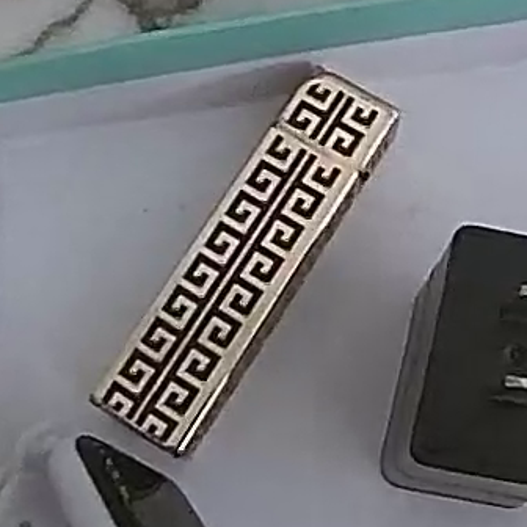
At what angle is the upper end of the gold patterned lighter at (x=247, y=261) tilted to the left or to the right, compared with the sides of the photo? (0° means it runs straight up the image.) 32 deg to the right.
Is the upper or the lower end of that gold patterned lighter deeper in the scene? The upper end.
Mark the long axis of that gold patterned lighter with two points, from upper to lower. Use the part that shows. (x=357, y=82) and (x=137, y=438)
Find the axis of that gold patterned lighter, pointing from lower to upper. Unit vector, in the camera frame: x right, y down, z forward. x=0.51, y=-0.84, z=0.16
